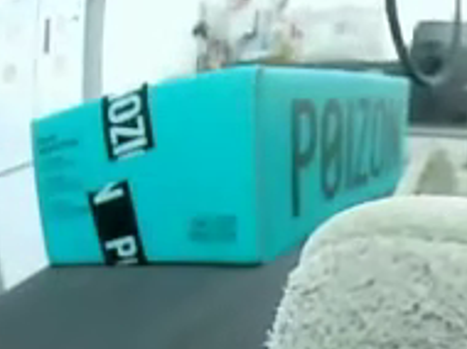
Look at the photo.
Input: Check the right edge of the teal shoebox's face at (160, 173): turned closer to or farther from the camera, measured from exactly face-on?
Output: Closer
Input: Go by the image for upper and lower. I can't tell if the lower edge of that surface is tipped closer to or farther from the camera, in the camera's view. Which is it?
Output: Farther
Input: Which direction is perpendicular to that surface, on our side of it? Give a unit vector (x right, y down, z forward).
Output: [-0.53, 0.17, -0.83]
